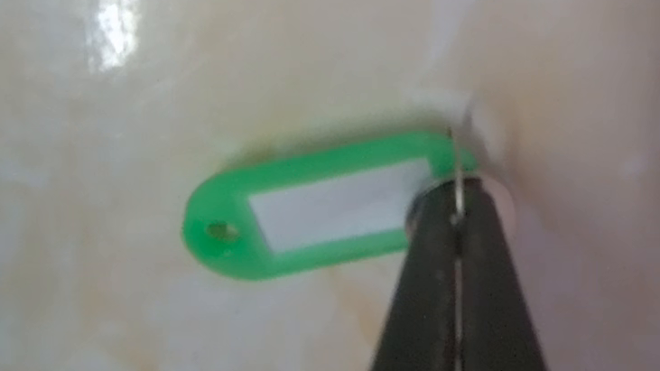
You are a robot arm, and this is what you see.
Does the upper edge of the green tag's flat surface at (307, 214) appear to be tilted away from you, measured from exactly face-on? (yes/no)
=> No.
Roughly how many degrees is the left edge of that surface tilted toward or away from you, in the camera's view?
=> 9 degrees away from me.
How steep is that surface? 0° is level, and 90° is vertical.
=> 3 degrees.
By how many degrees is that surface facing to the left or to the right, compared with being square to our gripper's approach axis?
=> 3 degrees to the right.
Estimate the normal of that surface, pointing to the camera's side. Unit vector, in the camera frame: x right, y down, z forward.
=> (-0.10, 0.58, -0.81)
